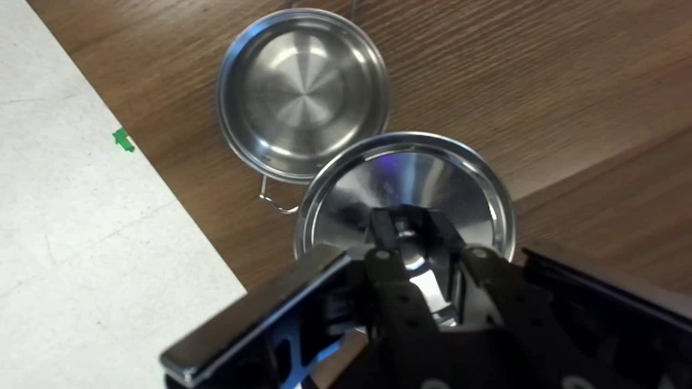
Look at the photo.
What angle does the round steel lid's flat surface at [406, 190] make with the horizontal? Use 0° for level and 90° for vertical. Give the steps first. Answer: Normal (right, down, forward): (0.03, 0.23, -0.97)
Up: (0.06, 0.39, -0.92)
Result: 10 degrees
